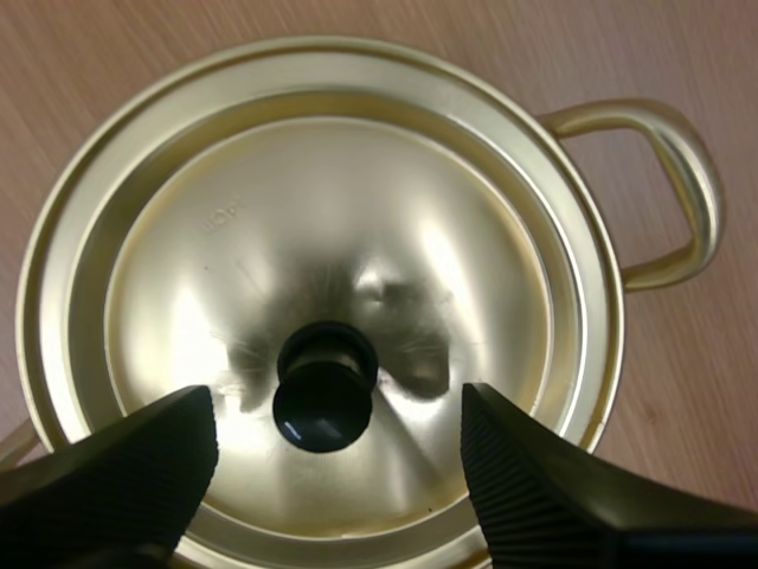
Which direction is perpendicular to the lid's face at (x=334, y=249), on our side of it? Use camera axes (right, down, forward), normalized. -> (0.03, 0.22, -0.98)
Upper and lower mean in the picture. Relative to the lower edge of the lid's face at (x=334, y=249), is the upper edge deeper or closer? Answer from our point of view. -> Closer.
